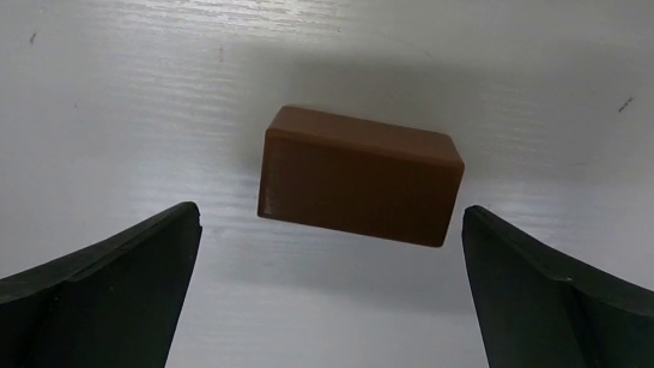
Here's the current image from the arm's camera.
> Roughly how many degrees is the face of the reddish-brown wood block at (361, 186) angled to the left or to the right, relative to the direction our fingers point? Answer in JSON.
{"direction": "left", "degrees": 3}
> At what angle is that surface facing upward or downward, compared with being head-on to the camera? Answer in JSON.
{"direction": "down", "degrees": 23}
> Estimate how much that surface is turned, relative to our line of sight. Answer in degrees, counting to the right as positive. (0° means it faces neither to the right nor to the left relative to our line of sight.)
-1
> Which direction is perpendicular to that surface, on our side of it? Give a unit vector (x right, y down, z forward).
x=-0.09, y=0.38, z=-0.92
